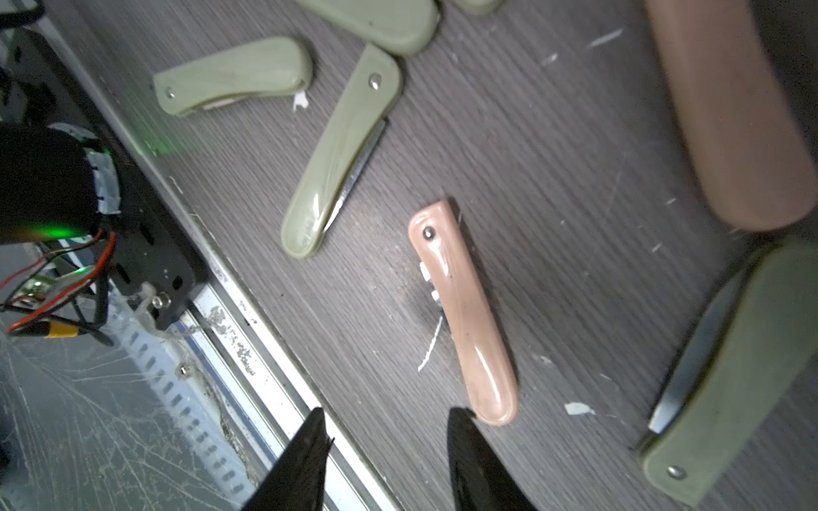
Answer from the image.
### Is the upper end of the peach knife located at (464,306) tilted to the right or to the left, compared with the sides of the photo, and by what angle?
21° left

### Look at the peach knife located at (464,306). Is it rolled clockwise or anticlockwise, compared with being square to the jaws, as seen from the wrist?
anticlockwise

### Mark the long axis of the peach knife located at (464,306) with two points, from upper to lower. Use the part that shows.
(425,207) and (509,423)

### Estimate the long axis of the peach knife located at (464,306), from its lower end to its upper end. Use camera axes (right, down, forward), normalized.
[-0.39, -0.92, -0.02]

